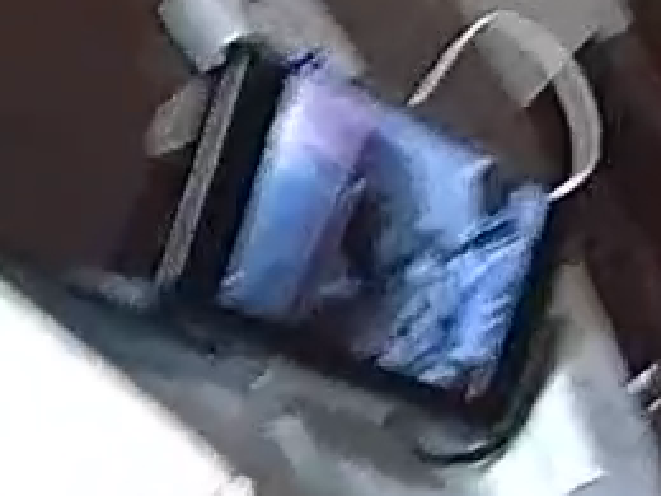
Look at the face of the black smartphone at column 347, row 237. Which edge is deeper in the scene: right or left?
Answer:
Right.
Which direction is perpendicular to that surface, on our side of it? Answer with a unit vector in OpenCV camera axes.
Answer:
[0.64, 0.25, -0.73]
